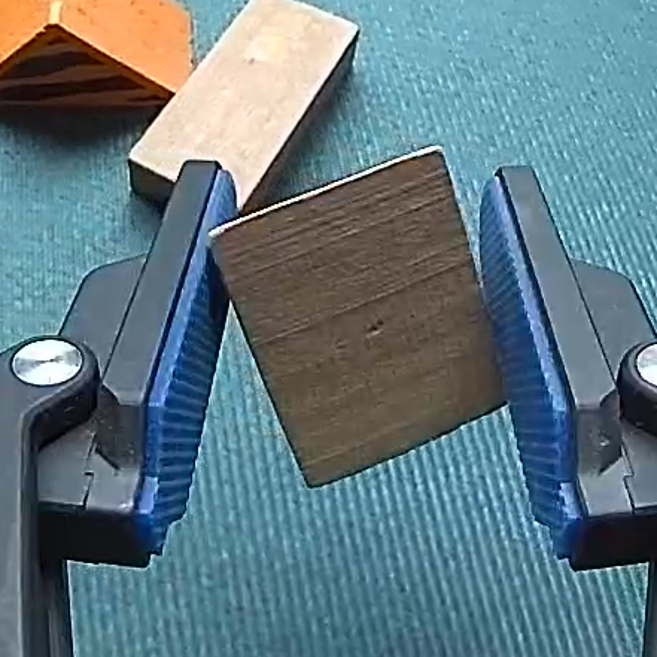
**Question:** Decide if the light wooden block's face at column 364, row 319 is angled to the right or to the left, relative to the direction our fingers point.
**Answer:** to the right

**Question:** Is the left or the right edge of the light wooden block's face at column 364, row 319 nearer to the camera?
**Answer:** the left edge

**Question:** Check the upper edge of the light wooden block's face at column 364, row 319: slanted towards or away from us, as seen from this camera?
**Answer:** towards us

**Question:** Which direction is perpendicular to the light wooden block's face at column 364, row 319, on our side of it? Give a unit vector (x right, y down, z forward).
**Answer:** (0.18, 0.33, -0.93)

